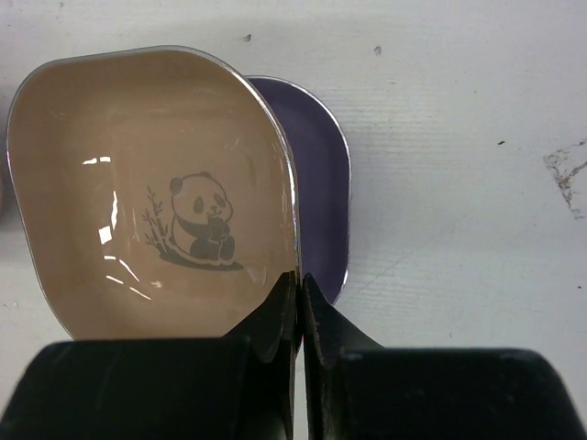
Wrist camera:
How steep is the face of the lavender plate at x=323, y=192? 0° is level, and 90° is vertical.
10 degrees.

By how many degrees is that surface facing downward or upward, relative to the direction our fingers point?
30 degrees up.

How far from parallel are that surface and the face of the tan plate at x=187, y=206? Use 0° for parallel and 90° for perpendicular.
11 degrees.

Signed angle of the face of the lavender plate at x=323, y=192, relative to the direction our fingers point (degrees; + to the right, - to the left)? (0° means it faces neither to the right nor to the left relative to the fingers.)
-1

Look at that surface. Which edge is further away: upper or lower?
Lower.

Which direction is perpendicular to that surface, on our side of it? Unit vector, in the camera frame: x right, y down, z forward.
(-0.04, 0.33, -0.94)

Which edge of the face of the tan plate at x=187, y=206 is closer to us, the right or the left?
Right.

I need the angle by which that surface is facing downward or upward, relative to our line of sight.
12 degrees down.

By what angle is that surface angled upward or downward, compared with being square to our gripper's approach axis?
36 degrees up.

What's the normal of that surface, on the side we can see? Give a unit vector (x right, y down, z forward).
(-0.20, 0.22, -0.95)

